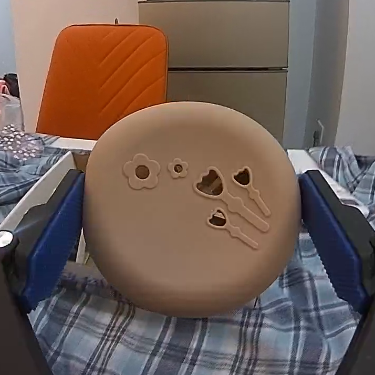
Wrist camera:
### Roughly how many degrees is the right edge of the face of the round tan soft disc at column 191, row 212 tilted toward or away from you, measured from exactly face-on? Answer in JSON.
{"direction": "none", "degrees": 0}

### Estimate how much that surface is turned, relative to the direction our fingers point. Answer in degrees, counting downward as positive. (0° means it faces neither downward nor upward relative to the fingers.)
-43

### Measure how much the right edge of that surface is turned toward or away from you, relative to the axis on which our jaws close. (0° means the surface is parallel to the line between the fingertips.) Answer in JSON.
{"direction": "none", "degrees": 0}

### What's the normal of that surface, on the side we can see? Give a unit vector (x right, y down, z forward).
(-0.02, -0.17, -0.98)

